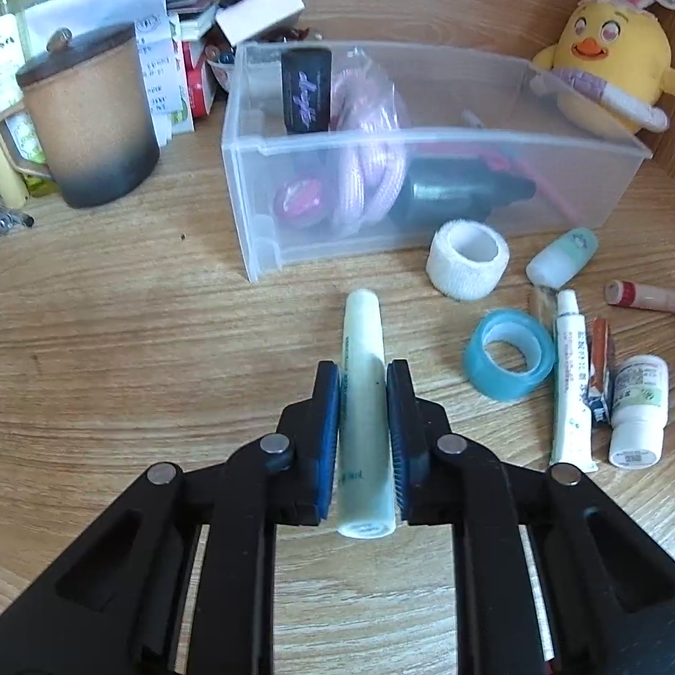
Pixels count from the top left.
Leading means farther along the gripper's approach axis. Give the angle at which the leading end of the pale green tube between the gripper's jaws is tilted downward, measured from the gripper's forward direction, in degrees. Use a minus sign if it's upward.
-17
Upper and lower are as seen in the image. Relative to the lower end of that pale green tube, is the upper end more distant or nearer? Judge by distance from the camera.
More distant.
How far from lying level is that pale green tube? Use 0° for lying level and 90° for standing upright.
18 degrees.
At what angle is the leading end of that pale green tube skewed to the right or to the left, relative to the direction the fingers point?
0 degrees.
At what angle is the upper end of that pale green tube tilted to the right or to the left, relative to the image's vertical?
Left by 1 degree.
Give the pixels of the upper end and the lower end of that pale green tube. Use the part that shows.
x=362, y=289 and x=367, y=538
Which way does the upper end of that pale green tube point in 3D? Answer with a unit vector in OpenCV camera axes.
(0.05, -0.66, 0.75)
